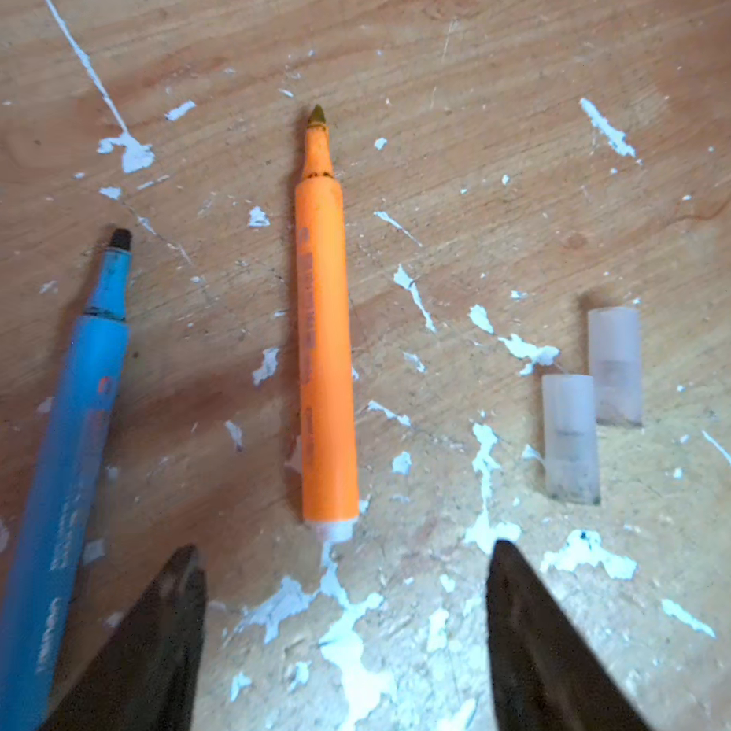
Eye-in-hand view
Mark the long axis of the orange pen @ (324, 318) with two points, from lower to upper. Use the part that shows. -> (330, 543) and (317, 106)
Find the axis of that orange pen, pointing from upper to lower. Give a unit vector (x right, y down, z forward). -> (0.05, 1.00, -0.08)
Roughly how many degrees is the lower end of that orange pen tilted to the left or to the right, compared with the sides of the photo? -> Right by 2°.
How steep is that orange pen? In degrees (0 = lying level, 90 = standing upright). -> 0°.
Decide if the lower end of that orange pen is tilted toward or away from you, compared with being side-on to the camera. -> Toward.
